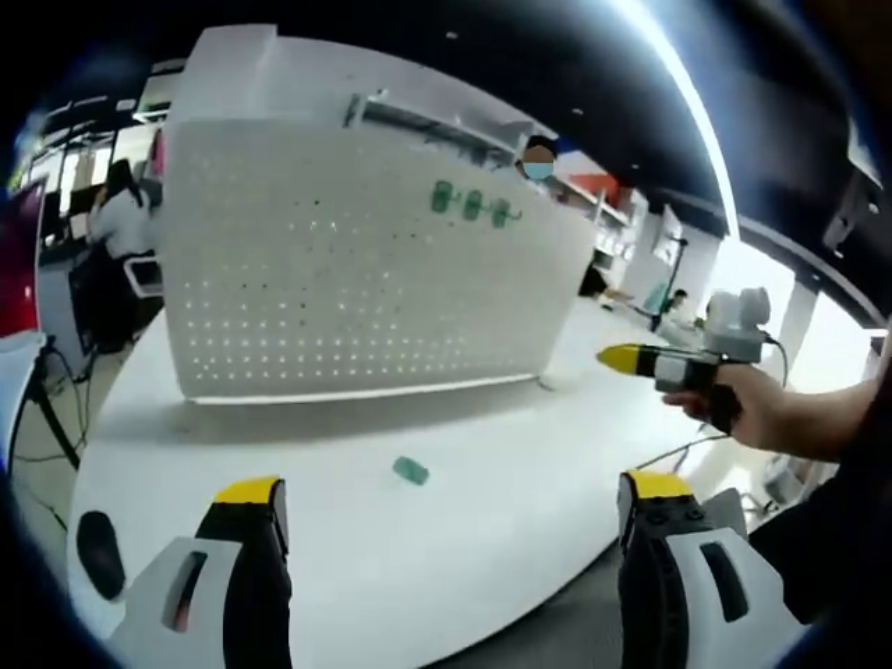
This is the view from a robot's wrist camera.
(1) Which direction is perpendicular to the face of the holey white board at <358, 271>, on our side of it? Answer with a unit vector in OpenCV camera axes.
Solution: x=0.47, y=0.47, z=-0.75
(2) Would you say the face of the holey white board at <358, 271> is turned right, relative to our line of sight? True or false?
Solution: true
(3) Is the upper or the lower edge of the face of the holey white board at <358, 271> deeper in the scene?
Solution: lower
